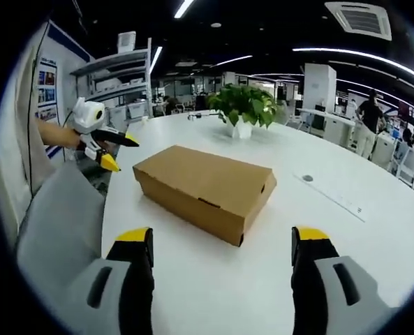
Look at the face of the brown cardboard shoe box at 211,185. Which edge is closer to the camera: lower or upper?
Lower.
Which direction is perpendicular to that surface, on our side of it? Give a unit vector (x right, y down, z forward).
x=-0.06, y=-0.87, z=-0.49
